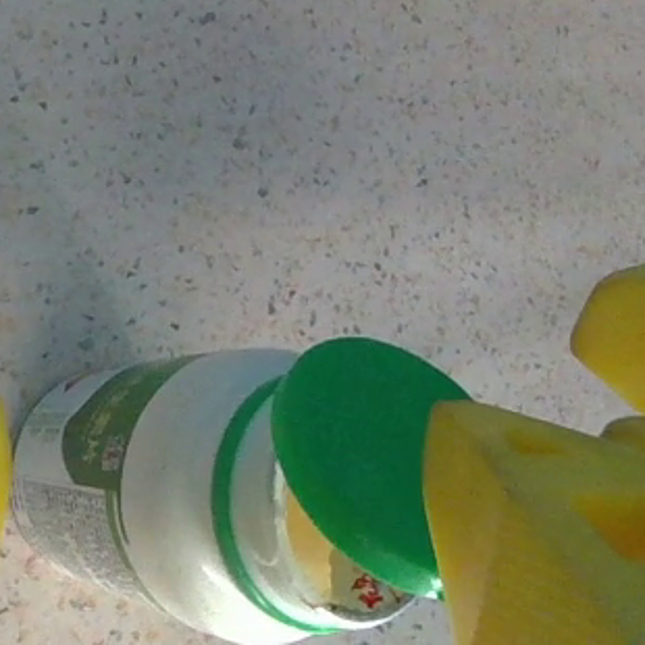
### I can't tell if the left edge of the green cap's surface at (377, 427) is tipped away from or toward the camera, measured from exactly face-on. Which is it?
Toward

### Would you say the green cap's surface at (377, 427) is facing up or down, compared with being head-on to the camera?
Up

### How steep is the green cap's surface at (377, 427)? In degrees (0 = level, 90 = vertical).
23°

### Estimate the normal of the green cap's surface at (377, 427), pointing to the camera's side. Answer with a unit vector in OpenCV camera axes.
x=0.49, y=-0.49, z=-0.72

